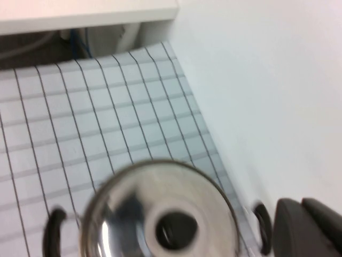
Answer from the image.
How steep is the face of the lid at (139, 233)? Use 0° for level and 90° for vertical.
4°
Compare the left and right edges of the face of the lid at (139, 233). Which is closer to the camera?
left
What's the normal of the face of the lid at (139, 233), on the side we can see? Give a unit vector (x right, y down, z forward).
[0.25, -0.39, -0.89]
